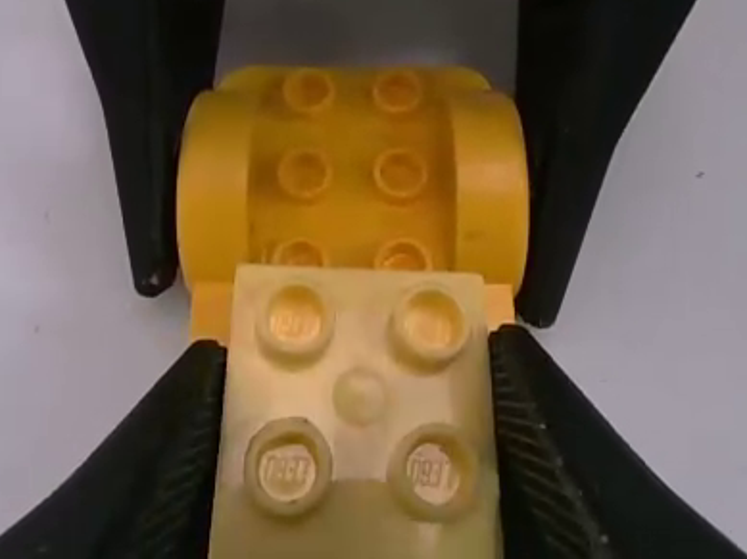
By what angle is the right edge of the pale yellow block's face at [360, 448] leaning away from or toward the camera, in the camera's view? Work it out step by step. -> Normal (right, down, forward): (0.06, -0.26, -0.96)
Result: Away from the camera by 2°
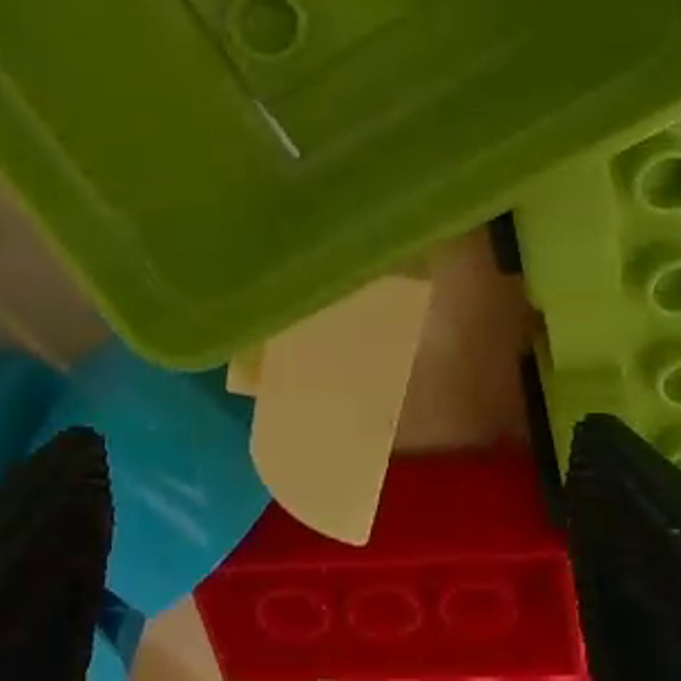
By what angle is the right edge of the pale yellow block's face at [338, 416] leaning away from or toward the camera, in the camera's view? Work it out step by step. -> Normal (right, down, forward): (-0.04, 0.48, -0.87)
Result: Toward the camera by 3°
